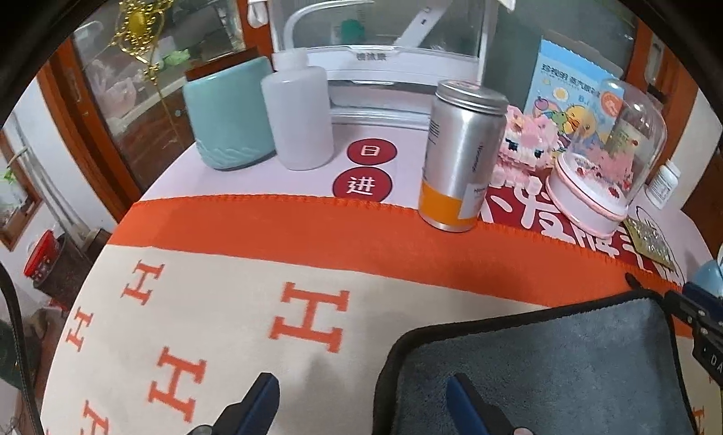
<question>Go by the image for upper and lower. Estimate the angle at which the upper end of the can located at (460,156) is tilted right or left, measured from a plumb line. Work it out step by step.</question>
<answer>Ends: upper (470,82); lower (445,230)
Axis, lower to upper (right, down, forward): [-0.03, -0.82, -0.58]
Up: [-0.02, -0.73, -0.68]
Result: Left by 3 deg</answer>
